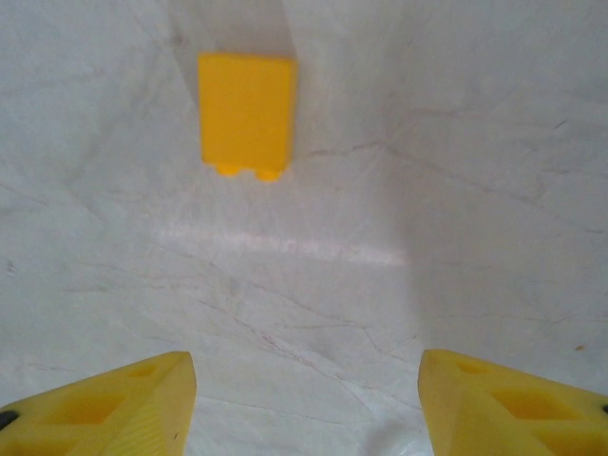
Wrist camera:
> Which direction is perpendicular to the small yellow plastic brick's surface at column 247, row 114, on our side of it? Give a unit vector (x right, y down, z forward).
[-0.18, 0.41, -0.89]
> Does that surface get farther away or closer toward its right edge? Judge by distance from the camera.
closer
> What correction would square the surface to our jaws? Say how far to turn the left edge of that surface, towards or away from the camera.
turn it 11 deg towards the camera
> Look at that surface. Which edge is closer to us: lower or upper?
the upper edge
